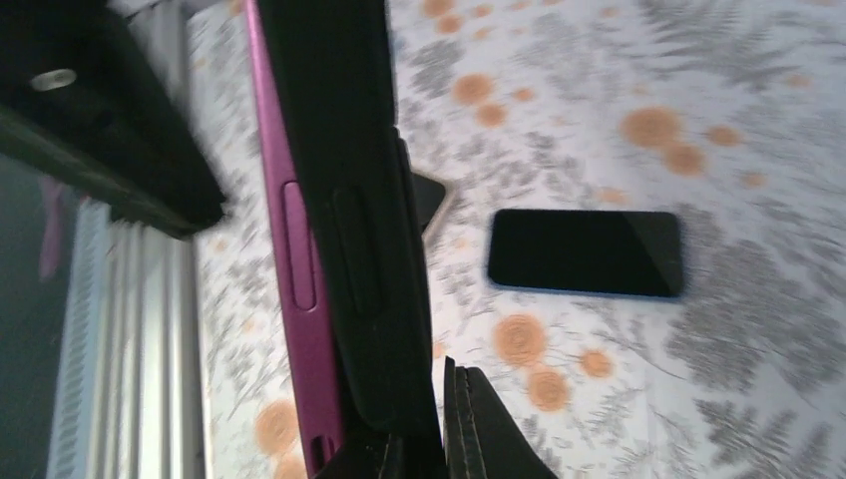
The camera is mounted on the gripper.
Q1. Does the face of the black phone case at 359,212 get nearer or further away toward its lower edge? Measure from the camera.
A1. Further away.

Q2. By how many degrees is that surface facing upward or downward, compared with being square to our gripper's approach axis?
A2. Up by 3 degrees.

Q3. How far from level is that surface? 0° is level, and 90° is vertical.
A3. 52 degrees.

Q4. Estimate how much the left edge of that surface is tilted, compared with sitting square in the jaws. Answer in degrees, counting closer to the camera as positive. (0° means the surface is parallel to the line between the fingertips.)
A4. 9

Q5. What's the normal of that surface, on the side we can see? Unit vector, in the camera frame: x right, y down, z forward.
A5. x=0.12, y=0.37, z=-0.92

